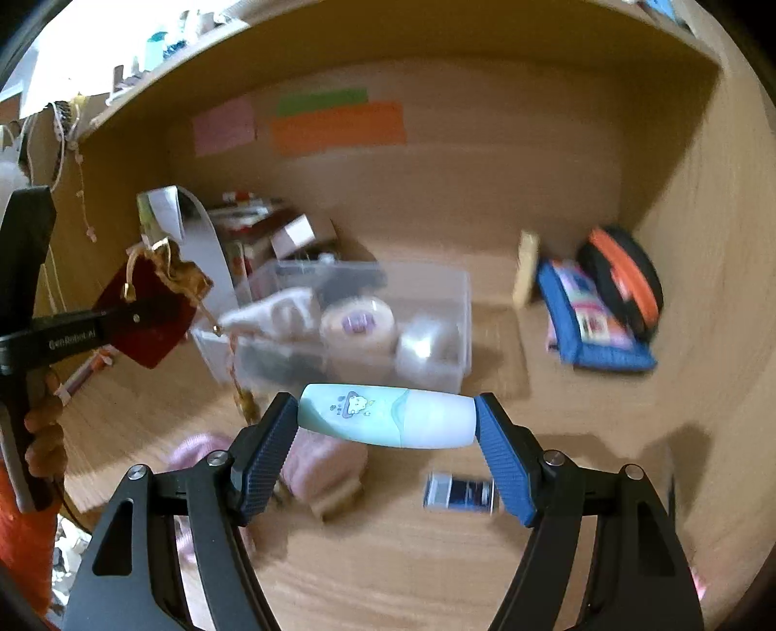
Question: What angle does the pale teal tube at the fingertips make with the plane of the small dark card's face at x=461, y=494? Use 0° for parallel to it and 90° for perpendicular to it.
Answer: 3°

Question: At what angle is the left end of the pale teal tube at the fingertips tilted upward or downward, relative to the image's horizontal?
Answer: Upward by 6°

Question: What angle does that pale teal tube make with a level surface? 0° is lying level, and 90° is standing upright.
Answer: 3°

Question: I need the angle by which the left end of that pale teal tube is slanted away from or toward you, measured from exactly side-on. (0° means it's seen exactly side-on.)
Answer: Away from me by 5°

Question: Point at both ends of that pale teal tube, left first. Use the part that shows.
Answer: x=298, y=405 and x=478, y=425

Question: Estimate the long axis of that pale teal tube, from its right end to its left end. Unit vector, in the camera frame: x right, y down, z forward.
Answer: [-0.99, -0.08, 0.11]

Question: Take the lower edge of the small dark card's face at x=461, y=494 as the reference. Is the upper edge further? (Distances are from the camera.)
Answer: Yes

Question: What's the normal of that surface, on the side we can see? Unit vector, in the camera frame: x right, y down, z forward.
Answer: [-0.05, -0.82, -0.57]

